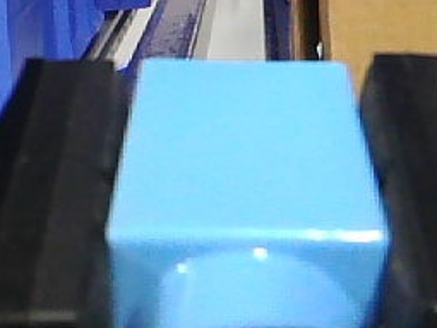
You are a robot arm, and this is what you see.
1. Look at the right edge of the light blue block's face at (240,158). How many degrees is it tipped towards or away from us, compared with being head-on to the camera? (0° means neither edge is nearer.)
5° away from us
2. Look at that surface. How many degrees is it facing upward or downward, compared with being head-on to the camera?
51° upward
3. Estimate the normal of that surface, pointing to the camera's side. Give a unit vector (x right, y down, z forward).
(0.05, -0.78, -0.63)
